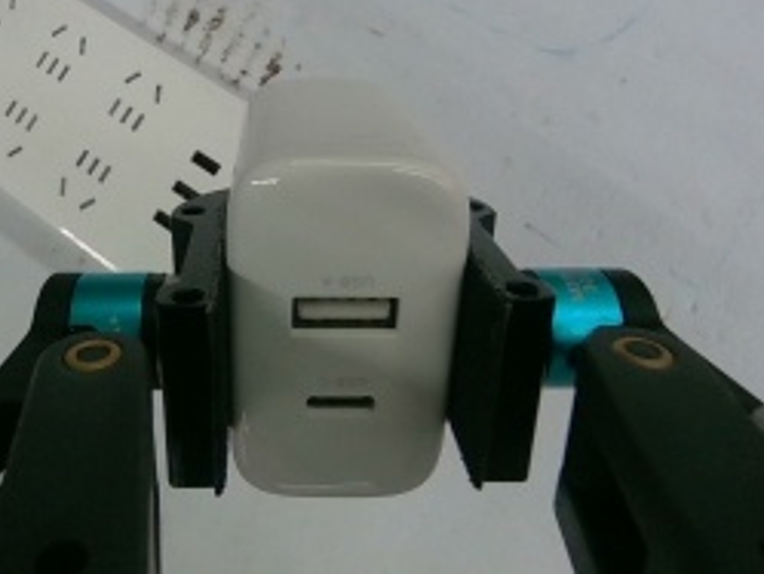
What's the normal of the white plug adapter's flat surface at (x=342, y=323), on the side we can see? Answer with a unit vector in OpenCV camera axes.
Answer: x=0.18, y=0.44, z=-0.88
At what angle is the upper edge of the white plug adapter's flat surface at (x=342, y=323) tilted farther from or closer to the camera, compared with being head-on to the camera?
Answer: 30° closer.
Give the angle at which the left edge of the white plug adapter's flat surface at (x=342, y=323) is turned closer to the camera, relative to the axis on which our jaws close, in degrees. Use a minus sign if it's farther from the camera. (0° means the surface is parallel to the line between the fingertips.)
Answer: 0
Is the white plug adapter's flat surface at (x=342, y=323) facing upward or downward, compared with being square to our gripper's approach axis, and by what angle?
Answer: 2° down.
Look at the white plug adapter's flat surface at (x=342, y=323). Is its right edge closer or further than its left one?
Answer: Further.
